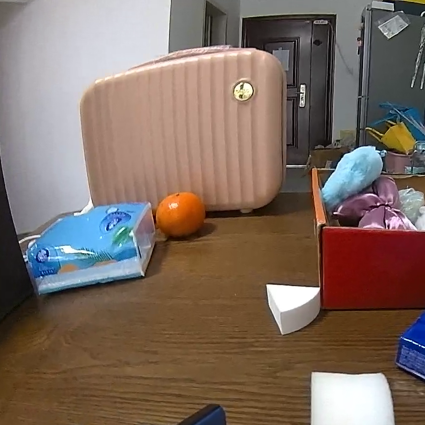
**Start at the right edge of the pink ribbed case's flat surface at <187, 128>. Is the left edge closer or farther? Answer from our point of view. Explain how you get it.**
Normal (right, down, forward): x=-0.23, y=0.30, z=-0.92
Result: Farther

